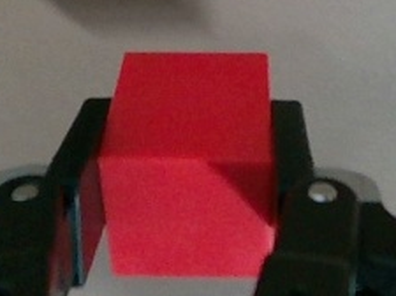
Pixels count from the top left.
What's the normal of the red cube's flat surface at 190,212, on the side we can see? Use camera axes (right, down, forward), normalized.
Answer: (-0.10, 0.62, -0.78)
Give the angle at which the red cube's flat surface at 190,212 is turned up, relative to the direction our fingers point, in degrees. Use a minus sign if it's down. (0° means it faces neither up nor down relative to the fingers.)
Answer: -14
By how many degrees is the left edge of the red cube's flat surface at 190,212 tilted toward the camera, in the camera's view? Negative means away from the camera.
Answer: -8
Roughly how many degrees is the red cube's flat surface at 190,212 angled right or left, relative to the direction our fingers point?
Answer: 3° left
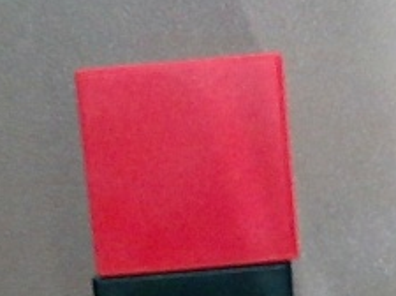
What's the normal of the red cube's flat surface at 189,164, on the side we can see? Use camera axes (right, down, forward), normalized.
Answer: (-0.06, -0.04, -1.00)
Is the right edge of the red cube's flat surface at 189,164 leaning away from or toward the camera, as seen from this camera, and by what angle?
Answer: 4° toward
